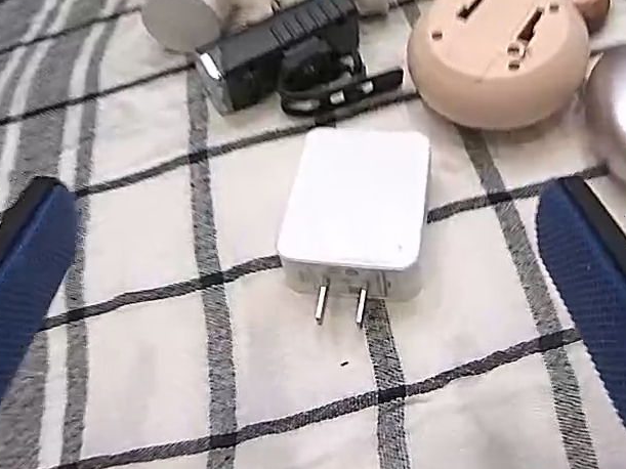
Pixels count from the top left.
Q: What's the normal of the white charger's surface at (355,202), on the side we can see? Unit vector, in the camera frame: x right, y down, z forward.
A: [-0.13, -0.52, -0.84]
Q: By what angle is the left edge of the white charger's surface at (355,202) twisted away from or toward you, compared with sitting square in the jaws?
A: 9 degrees away.
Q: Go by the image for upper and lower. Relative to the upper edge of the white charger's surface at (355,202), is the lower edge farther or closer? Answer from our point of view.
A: Closer.
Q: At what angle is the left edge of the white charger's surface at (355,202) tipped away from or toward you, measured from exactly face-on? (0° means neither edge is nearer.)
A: 6 degrees away.
